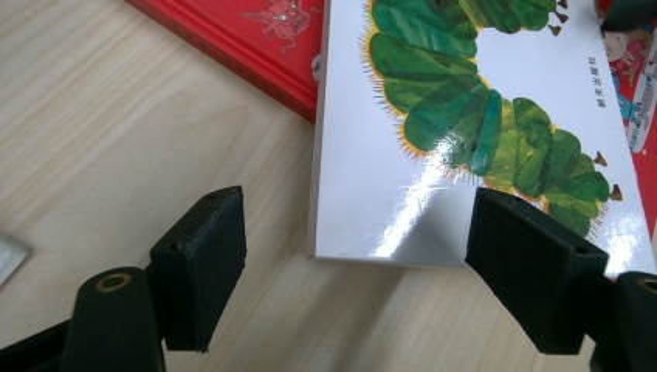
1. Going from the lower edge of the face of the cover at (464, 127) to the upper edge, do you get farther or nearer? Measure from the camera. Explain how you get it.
Normal (right, down, forward): (0.18, -0.27, -0.95)
Result: Farther.
